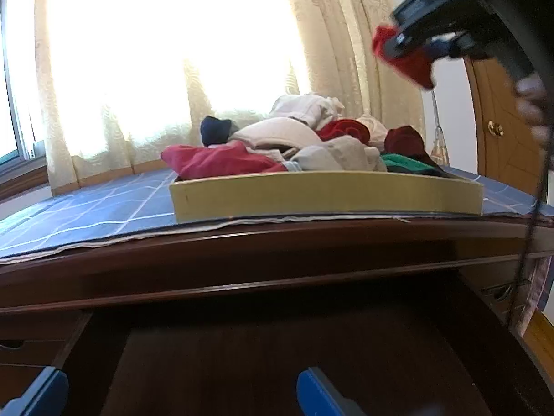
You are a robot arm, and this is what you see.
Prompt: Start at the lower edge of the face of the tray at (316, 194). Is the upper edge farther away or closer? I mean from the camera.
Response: Closer

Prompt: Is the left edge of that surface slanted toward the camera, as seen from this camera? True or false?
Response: True

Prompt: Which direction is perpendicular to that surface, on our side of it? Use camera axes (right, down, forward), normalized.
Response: x=0.18, y=0.29, z=-0.94

